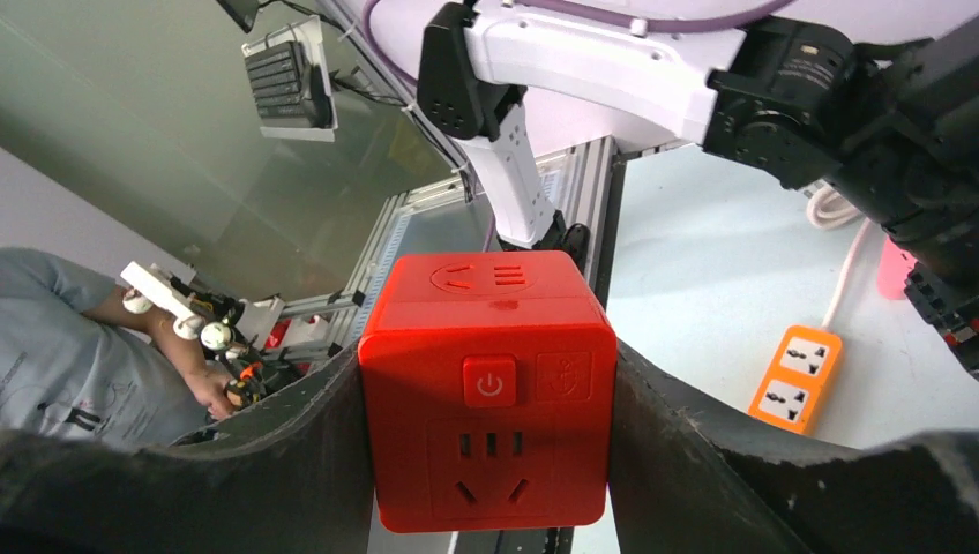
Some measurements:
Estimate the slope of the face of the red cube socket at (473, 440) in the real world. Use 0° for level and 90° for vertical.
66°
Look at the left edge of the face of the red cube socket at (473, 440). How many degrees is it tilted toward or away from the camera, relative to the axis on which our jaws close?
toward the camera by 3°
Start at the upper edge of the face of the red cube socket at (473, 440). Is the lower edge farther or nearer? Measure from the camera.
farther
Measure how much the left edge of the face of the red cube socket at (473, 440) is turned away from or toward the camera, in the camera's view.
toward the camera by 1°
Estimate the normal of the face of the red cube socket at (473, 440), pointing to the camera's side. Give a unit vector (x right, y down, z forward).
(0.04, 0.30, -0.95)
